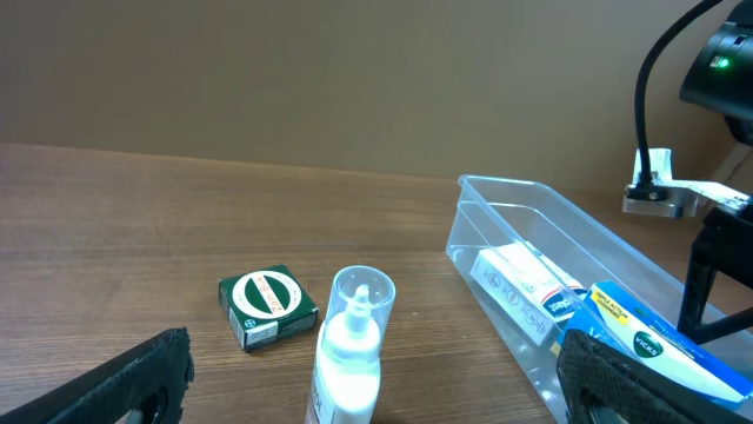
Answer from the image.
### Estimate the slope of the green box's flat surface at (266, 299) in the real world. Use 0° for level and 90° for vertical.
1 deg.

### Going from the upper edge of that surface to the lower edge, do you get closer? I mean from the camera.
Yes.

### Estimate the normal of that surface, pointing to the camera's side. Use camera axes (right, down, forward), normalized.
[0.22, -0.86, -0.47]

